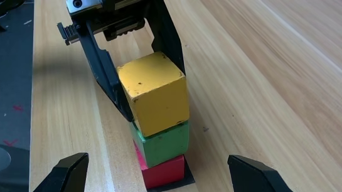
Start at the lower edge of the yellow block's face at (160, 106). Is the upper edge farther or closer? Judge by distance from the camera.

closer

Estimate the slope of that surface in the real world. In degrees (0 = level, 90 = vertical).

76 degrees

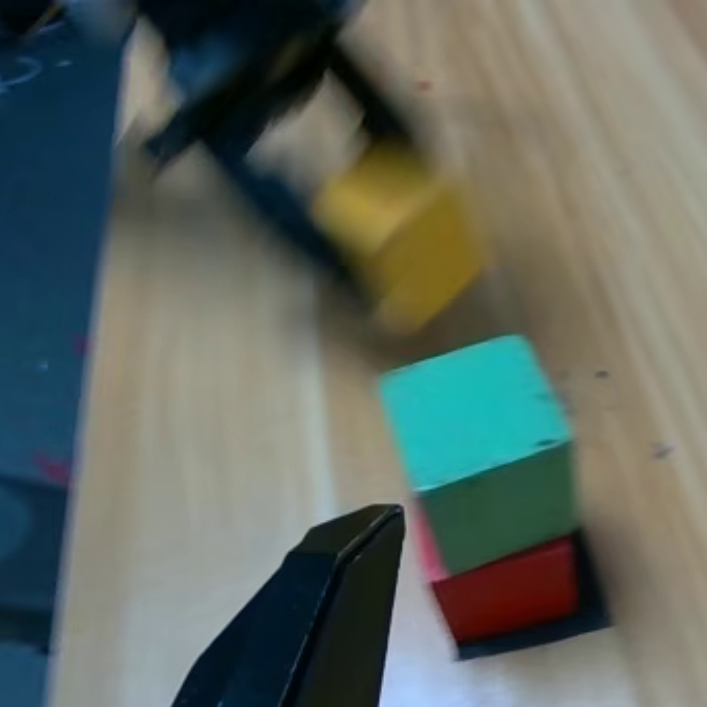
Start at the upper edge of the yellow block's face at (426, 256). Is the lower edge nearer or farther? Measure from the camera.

farther

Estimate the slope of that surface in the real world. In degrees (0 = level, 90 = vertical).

85 degrees

